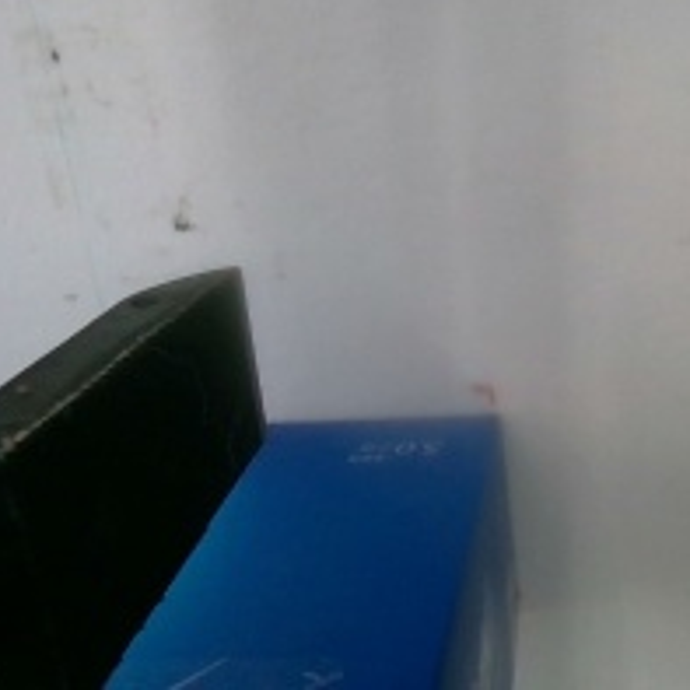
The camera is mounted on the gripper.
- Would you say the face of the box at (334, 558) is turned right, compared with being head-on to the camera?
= No
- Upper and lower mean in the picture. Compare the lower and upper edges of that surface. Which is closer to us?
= Lower
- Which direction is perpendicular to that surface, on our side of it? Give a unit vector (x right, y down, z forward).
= [-0.15, -0.93, -0.34]
